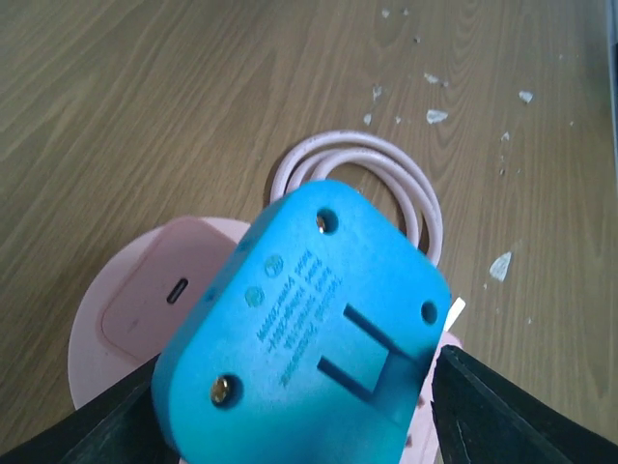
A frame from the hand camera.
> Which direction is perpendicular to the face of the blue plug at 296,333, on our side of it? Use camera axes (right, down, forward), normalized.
x=0.50, y=-0.20, z=-0.85
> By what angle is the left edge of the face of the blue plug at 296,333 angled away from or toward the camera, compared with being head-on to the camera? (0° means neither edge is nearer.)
28° toward
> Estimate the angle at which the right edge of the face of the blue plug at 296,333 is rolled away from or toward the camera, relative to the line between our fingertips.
30° away
